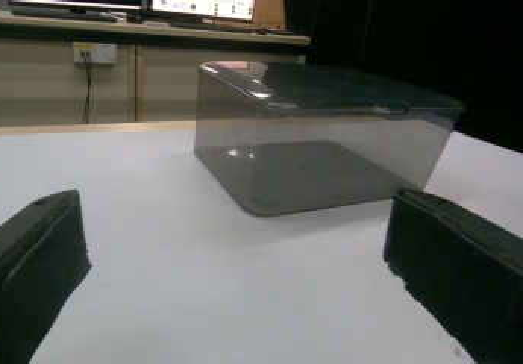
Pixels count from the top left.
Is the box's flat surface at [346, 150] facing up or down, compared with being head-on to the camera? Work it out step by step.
Normal (right, down, forward): x=0.48, y=0.47, z=-0.74
Result: down
